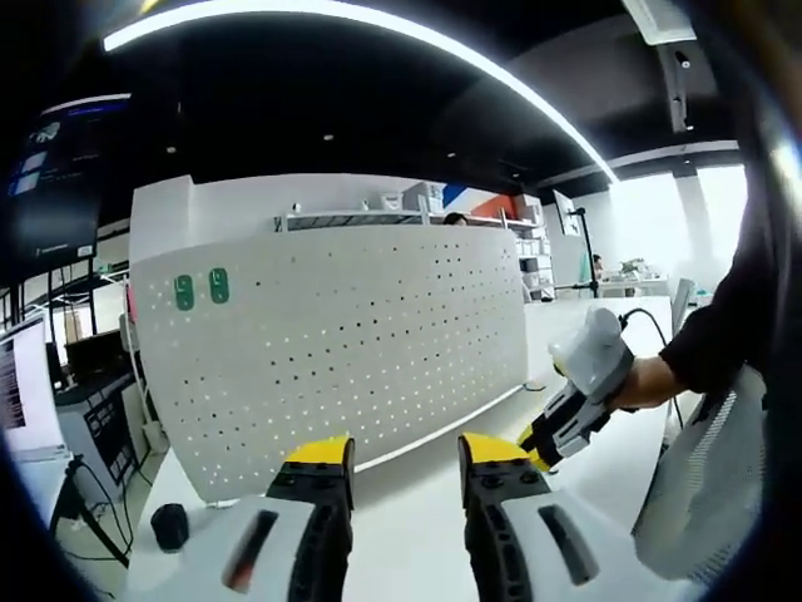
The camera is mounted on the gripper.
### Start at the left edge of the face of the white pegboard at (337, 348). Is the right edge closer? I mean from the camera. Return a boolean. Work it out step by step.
Normal (right, down, forward): (0.49, -0.03, -0.87)
Result: False

